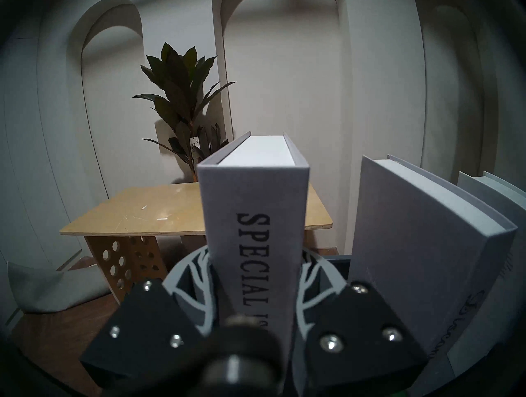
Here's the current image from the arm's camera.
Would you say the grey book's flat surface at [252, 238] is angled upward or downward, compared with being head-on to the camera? Downward
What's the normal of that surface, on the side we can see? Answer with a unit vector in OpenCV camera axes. x=-0.05, y=0.38, z=-0.92
